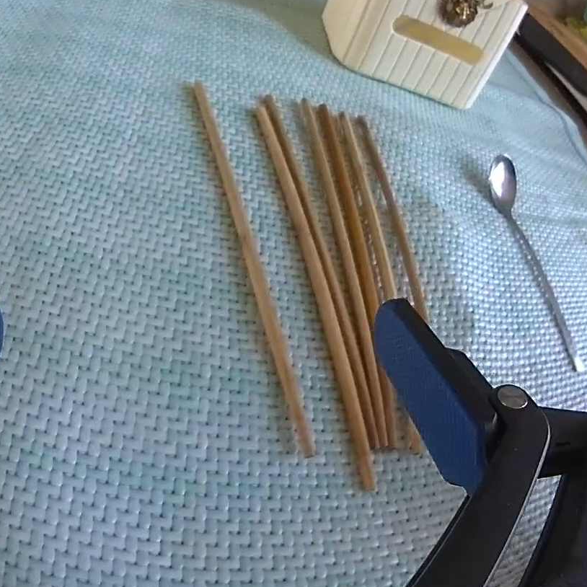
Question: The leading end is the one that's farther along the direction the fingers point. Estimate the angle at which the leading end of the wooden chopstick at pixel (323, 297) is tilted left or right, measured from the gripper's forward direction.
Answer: 6 degrees left

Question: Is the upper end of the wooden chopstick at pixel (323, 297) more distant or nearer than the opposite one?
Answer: More distant

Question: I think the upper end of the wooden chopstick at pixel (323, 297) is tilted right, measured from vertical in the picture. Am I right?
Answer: No

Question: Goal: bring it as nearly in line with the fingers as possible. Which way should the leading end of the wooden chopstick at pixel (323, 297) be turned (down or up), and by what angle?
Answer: Turn it 31 degrees down

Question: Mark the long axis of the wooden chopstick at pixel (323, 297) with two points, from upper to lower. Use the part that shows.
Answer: (260, 106) and (371, 489)

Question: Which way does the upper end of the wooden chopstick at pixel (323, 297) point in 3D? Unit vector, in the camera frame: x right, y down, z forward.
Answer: x=-0.24, y=-0.87, z=0.43

